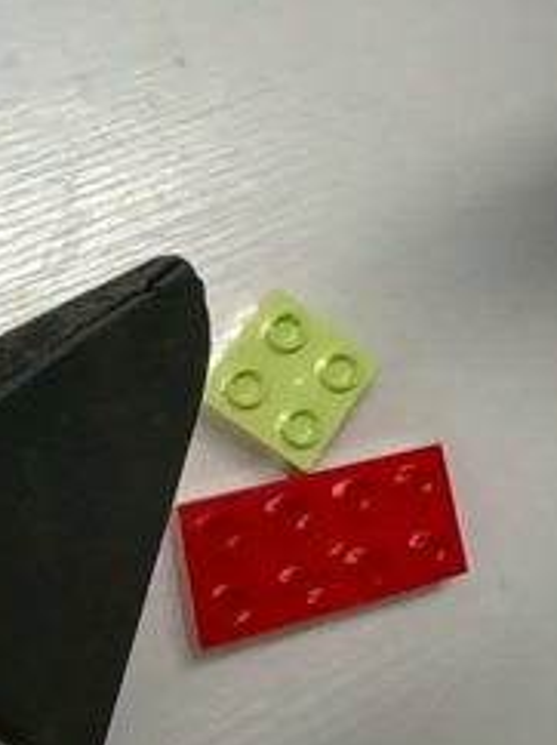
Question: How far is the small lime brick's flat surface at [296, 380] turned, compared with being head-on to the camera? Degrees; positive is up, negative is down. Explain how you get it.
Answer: Normal (right, down, forward): [0.18, -0.13, -0.98]
Result: 7

